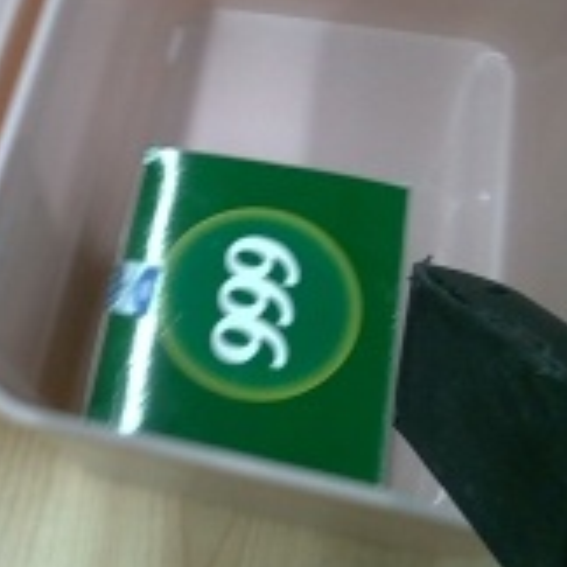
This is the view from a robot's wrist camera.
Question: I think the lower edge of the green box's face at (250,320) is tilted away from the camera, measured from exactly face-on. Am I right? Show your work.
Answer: Normal (right, down, forward): [0.13, -0.35, -0.93]
Result: no

